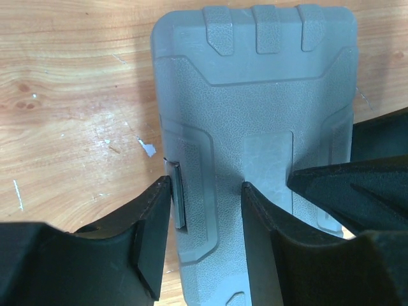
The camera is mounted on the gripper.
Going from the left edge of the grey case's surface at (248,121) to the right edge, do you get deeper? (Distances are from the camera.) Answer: Yes
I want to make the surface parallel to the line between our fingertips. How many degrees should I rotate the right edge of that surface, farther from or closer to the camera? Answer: Turn it closer to the camera by 13°
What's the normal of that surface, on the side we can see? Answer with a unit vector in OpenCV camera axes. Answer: x=0.20, y=0.22, z=-0.96
